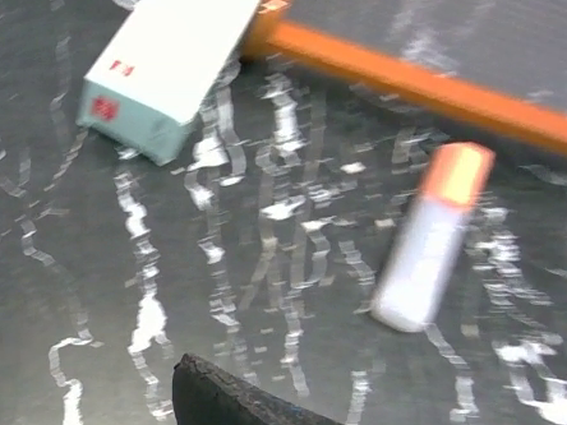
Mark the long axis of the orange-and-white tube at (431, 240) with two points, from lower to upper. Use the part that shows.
(396, 329) and (469, 143)

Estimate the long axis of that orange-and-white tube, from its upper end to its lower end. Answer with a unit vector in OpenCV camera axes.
x=-0.32, y=0.75, z=-0.57

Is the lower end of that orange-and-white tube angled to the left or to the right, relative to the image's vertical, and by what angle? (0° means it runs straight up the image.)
to the left by 21°

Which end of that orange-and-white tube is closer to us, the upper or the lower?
the lower end

